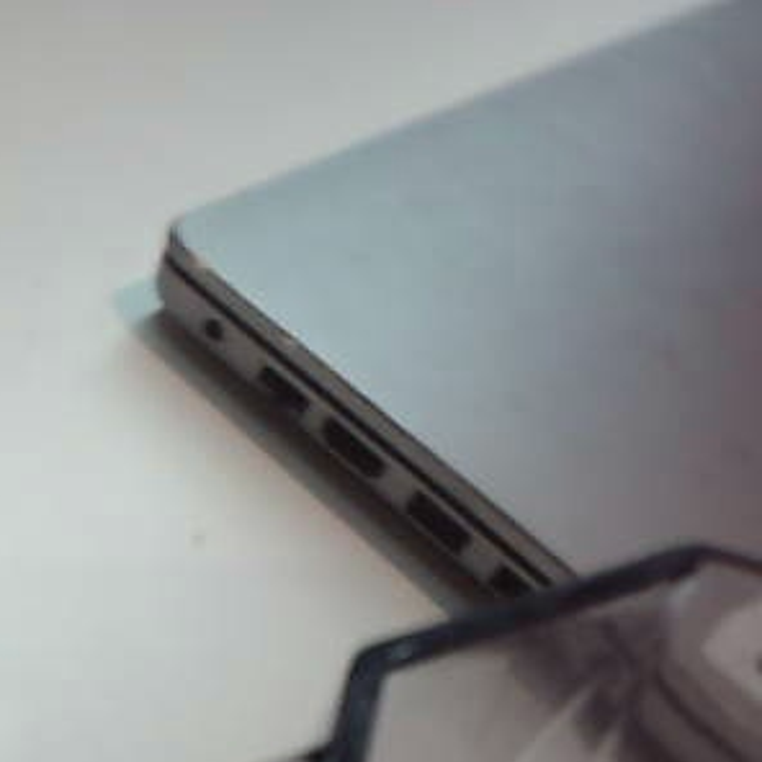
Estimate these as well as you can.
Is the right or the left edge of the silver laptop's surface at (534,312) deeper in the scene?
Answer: the right edge
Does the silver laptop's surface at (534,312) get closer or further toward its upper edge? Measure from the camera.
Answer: further
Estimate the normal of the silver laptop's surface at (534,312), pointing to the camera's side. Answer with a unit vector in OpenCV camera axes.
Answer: [0.43, -0.71, -0.56]
